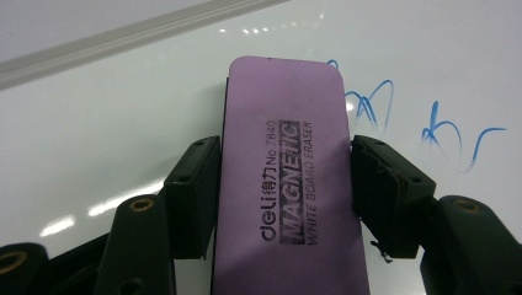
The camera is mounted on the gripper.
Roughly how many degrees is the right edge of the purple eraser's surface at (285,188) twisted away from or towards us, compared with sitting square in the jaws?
Away by 5°.
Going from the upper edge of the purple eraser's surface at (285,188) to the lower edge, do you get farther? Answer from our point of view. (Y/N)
N
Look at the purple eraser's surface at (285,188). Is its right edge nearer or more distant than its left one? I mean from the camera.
More distant.
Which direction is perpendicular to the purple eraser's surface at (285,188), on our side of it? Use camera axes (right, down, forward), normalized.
[0.09, -0.40, -0.91]
